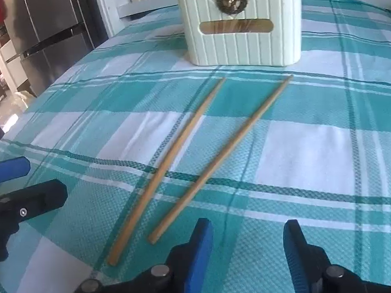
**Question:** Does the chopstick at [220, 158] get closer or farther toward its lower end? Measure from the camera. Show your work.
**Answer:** Ends: lower [150, 242]; upper [292, 76]
Axis, upper to lower (right, down, forward): [-0.62, 0.64, -0.45]
Result: closer

